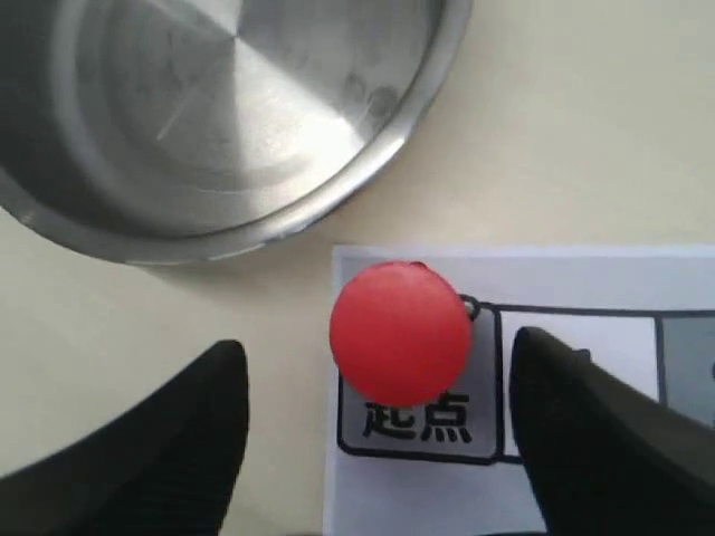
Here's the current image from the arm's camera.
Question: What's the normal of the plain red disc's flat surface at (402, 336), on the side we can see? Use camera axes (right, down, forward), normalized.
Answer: (-0.22, -0.14, -0.97)

